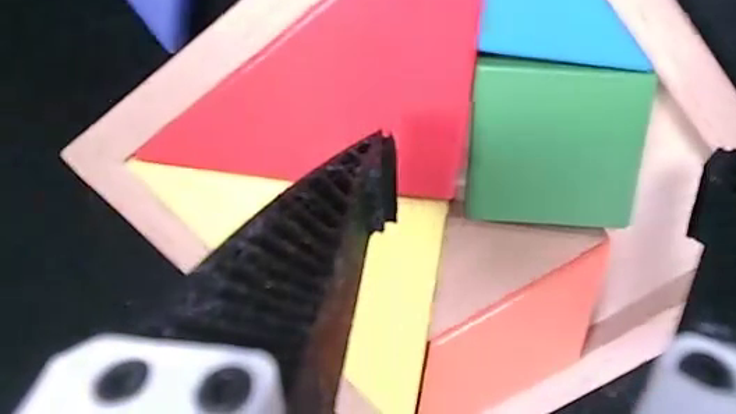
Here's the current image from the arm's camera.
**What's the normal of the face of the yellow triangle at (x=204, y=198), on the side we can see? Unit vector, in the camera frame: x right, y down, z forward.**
(-0.09, 0.55, -0.83)

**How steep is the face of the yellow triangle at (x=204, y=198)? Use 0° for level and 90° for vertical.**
1°.

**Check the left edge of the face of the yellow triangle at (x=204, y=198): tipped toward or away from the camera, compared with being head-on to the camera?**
Away from the camera.

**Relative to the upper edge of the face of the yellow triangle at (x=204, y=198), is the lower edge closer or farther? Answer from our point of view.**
Farther.

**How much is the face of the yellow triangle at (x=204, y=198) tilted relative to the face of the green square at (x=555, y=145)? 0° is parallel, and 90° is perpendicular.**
2°.

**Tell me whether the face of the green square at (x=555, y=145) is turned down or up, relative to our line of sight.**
Down.

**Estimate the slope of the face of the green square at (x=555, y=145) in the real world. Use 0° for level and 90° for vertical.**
1°.

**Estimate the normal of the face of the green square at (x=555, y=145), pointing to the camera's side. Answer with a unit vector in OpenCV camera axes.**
(-0.12, 0.52, -0.84)

